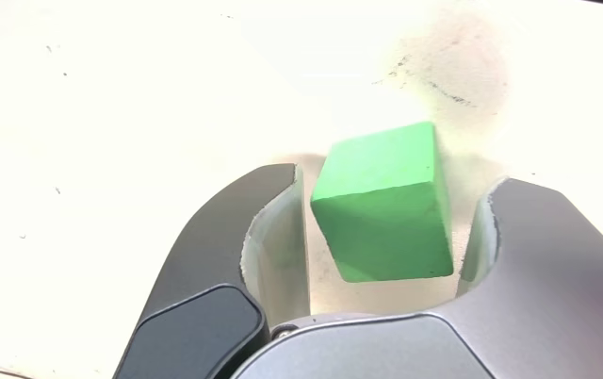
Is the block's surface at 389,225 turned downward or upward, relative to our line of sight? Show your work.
Normal (right, down, forward): x=-0.27, y=0.53, z=-0.80
Result: Down
